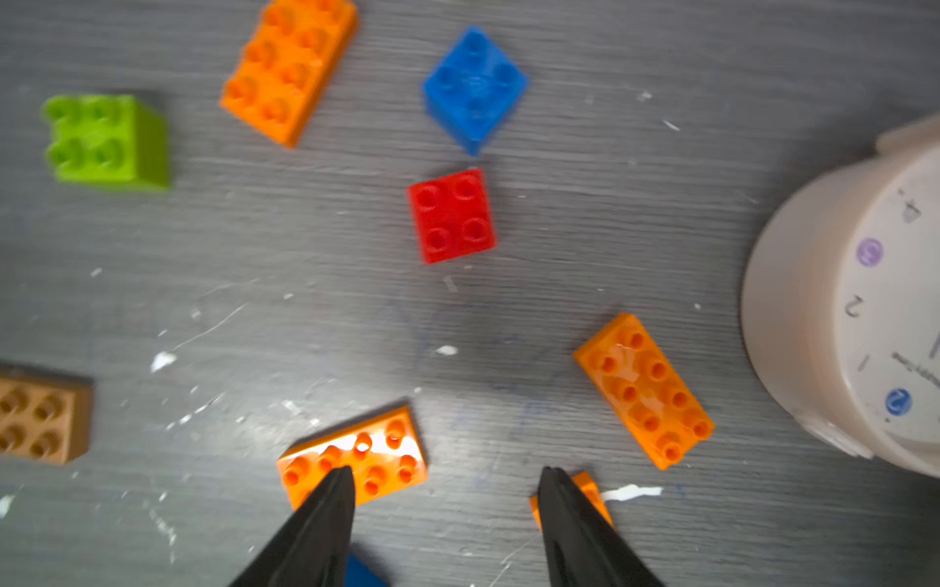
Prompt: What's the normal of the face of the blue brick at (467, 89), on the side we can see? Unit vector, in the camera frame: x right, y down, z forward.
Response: x=0.05, y=0.07, z=-1.00

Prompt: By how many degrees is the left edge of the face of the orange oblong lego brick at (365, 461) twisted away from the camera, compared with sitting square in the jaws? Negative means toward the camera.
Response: 1

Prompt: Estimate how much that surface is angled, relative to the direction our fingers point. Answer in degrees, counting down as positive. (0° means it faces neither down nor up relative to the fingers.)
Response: -28

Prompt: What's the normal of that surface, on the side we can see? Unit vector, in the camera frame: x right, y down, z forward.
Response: x=0.01, y=-0.03, z=-1.00

